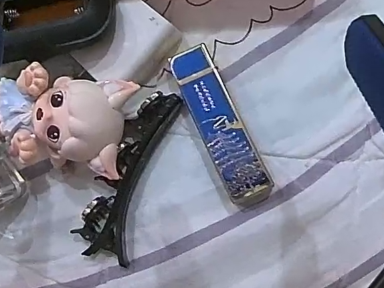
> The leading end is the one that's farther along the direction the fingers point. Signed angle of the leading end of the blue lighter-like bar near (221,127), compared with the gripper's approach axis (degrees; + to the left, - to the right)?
25
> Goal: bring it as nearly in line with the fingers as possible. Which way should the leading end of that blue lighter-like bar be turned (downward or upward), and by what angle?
turn it down by 30 degrees
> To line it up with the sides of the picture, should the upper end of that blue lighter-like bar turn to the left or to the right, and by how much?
turn it right by 26 degrees
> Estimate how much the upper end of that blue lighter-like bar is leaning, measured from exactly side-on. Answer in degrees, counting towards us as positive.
-10
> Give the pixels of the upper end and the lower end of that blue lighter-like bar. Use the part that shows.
(184,51) and (258,201)
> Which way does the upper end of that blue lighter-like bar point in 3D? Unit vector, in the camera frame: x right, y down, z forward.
[-0.39, -0.91, 0.16]
